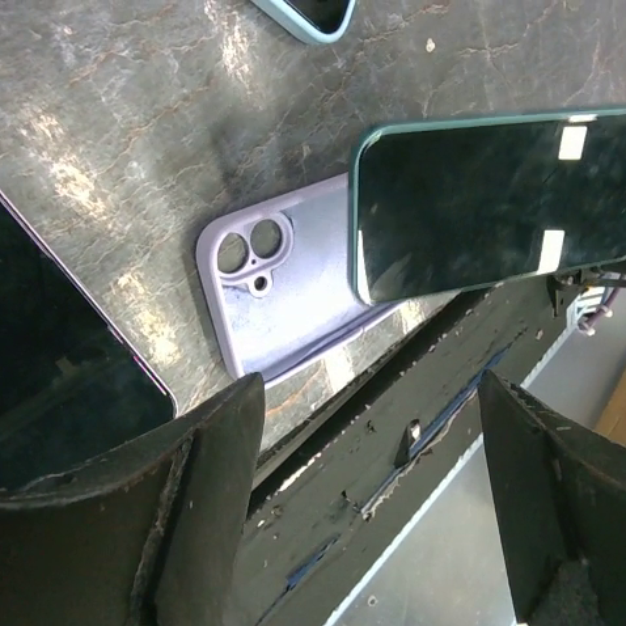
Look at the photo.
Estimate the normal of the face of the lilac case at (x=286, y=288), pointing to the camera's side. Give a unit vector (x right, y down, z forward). [0.68, 0.29, -0.68]
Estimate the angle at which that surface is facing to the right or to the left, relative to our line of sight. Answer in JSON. {"direction": "right", "degrees": 41}
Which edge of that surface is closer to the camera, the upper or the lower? the upper edge
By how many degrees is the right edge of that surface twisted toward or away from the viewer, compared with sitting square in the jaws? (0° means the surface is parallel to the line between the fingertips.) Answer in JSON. {"direction": "away", "degrees": 49}
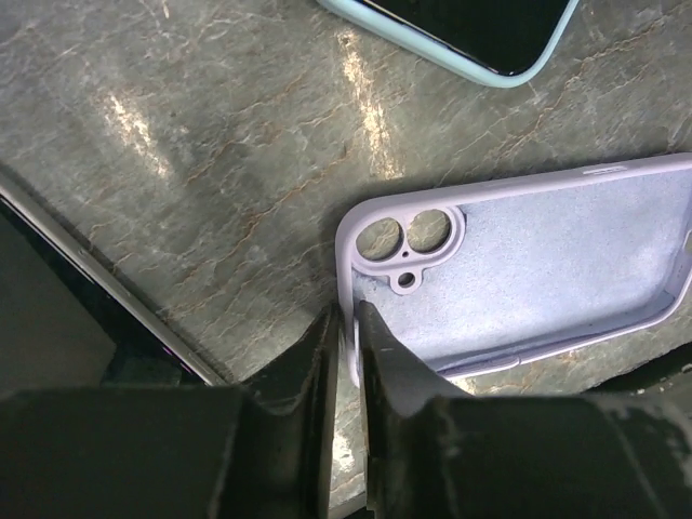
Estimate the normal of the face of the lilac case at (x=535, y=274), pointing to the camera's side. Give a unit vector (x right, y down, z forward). [0.24, 0.45, -0.86]
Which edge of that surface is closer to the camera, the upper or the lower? the upper edge
